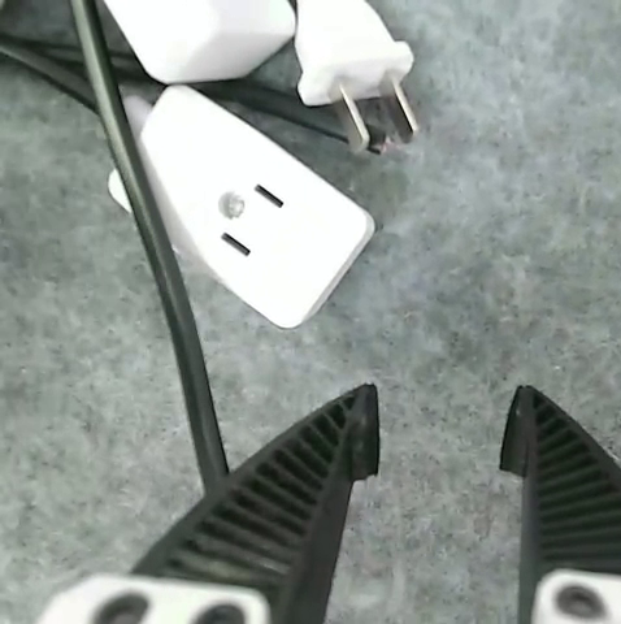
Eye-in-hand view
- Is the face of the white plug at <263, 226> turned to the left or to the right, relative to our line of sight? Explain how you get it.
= Normal (right, down, forward): (-0.14, 0.04, -0.99)
Result: Left.
